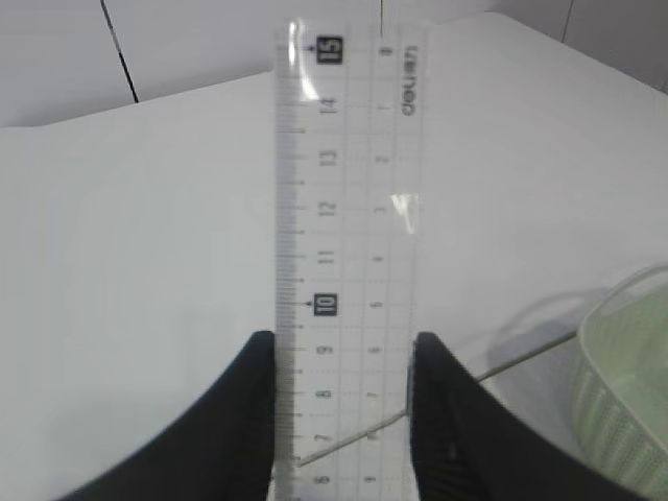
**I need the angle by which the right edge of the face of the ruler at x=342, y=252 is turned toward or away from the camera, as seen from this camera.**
4° away from the camera

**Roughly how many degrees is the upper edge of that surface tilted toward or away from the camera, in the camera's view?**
12° toward the camera

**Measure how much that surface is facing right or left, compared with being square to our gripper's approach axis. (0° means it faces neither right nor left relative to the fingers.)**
4° right

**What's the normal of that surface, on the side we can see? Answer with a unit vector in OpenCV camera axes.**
[0.05, 0.21, -0.98]

